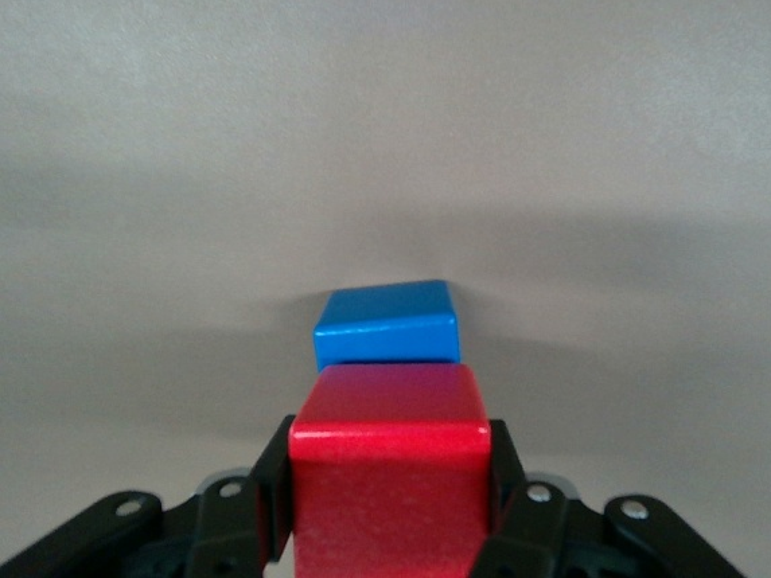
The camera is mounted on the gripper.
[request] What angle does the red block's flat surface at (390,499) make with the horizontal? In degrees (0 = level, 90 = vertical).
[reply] 6 degrees
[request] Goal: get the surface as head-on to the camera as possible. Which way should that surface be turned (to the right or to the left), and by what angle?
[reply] turn it 2 degrees right
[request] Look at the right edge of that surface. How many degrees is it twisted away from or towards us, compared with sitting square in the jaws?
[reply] 2 degrees away
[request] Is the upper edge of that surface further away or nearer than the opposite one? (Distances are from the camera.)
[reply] nearer
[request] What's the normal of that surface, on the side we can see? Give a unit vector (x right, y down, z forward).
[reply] [-0.05, 0.16, -0.99]
